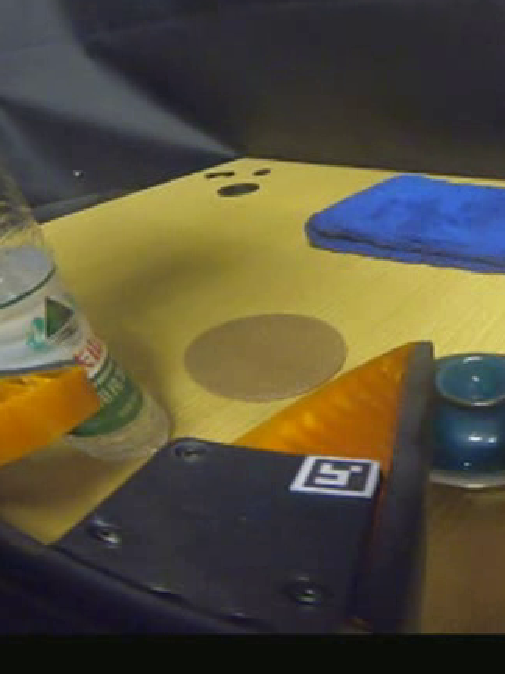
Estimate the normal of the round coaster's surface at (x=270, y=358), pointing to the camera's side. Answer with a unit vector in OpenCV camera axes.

(-0.25, -0.77, -0.59)

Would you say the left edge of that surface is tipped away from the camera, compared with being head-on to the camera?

Yes.

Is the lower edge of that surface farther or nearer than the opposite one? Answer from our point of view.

Nearer.

